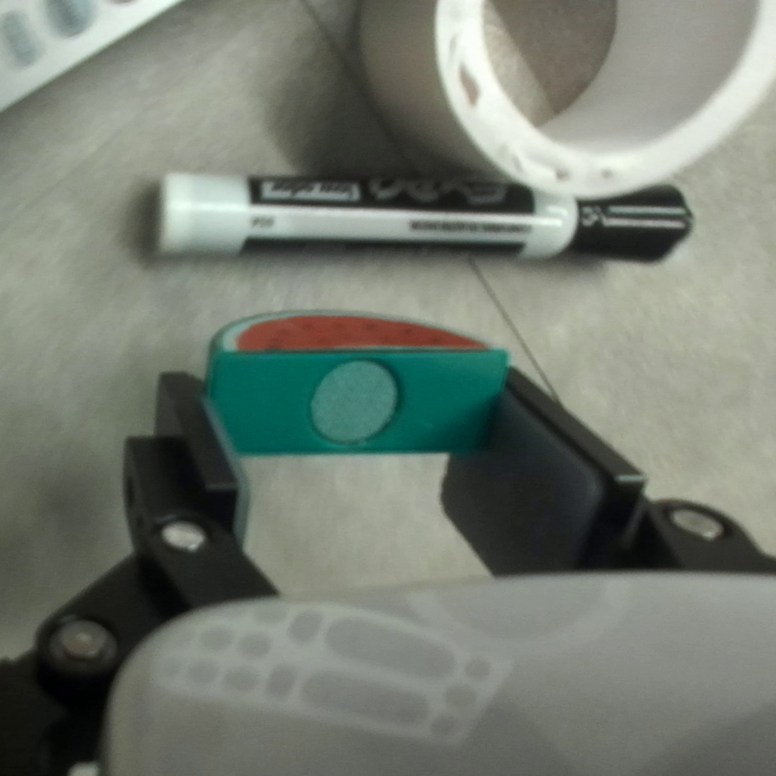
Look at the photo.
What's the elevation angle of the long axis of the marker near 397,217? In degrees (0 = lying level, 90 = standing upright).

3°.

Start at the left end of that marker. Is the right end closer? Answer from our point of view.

No.

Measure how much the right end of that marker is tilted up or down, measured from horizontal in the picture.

Down by 3°.

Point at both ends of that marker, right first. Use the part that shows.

691,233 and 160,204

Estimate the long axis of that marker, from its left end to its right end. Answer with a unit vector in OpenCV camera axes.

[0.94, 0.07, 0.34]

